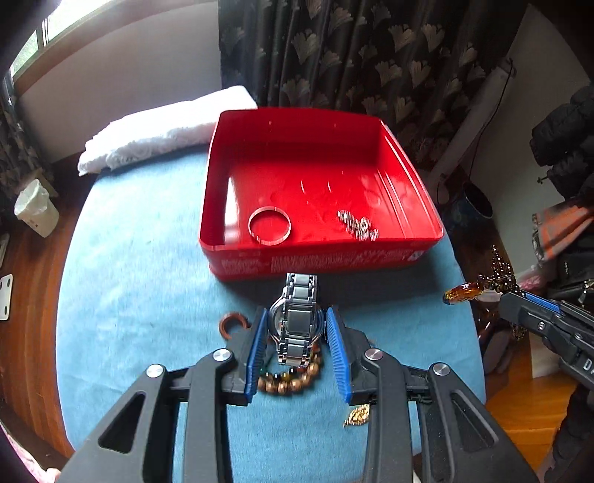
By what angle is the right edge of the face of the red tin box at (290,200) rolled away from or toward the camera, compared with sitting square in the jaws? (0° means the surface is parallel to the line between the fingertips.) Away by 7°
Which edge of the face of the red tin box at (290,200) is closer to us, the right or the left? Left
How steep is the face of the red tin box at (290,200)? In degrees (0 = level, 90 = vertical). 0°
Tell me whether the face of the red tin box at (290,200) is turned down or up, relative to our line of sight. Up
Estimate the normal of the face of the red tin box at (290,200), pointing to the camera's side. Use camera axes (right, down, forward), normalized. (0.13, -0.49, -0.86)
